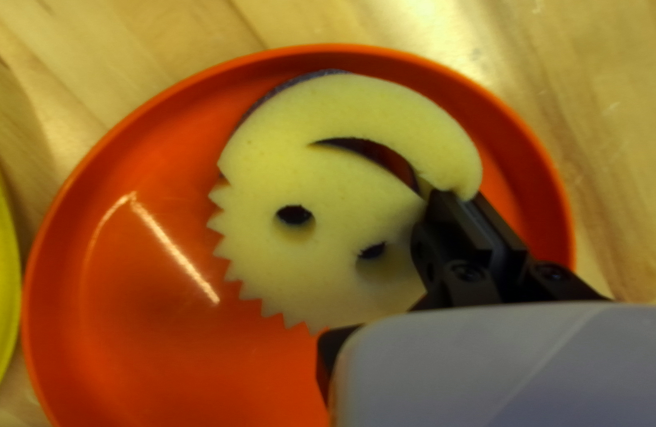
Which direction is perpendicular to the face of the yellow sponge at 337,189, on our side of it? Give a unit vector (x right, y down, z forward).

(0.00, 0.44, -0.90)

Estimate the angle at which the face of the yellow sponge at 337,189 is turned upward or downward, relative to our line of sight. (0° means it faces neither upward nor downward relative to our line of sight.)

23 degrees down

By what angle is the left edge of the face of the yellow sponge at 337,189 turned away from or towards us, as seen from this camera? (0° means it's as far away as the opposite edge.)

1 degree towards

